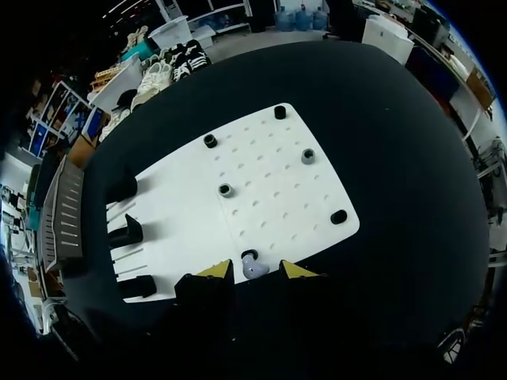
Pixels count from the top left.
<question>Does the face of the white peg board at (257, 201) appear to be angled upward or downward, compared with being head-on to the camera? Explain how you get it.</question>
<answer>Normal (right, down, forward): [-0.17, -0.28, -0.94]
Result: upward</answer>
